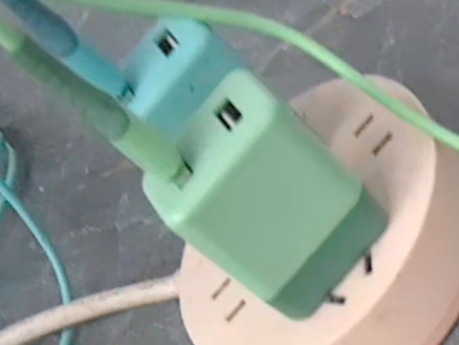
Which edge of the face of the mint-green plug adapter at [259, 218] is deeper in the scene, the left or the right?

the right edge

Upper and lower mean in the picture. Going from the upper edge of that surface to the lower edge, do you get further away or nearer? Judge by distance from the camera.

further away

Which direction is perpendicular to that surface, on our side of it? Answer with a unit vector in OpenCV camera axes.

(0.29, 0.38, -0.88)

